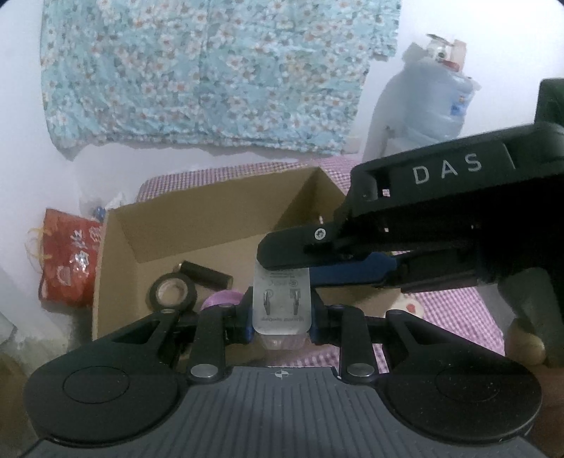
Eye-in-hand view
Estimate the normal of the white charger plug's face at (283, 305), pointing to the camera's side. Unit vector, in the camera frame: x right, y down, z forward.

[-0.08, -0.53, -0.84]

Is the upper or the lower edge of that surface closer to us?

The lower edge

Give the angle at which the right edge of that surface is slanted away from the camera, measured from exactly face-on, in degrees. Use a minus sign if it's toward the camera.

-4

